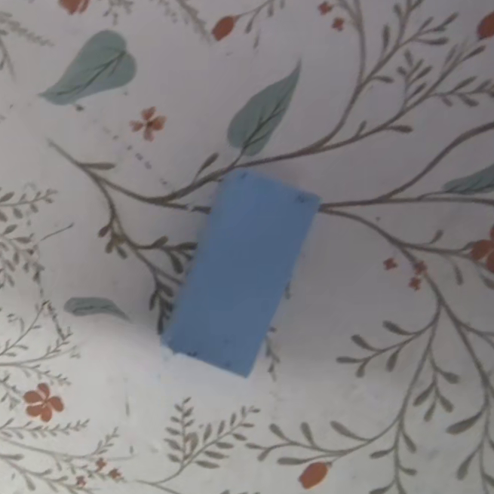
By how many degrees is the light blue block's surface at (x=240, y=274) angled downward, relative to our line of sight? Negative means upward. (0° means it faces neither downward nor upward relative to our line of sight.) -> -1
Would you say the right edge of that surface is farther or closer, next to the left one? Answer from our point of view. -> Farther
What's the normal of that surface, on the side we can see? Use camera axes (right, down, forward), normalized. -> (0.34, -0.05, -0.94)
